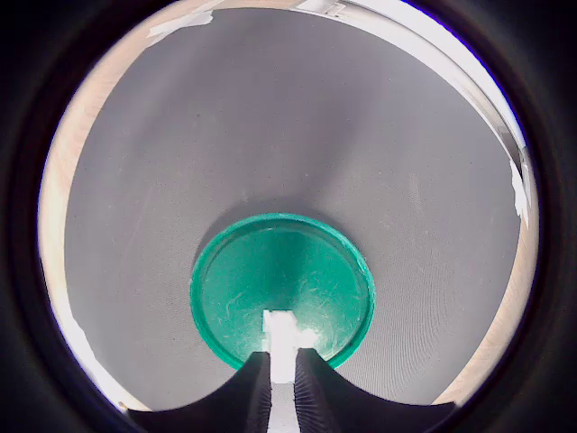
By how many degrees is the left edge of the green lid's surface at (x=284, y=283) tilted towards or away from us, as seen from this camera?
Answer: 2 degrees away
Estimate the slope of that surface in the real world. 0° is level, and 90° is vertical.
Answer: 1 degree
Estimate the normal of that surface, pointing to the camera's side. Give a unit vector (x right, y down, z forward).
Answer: [-0.02, 0.00, -1.00]
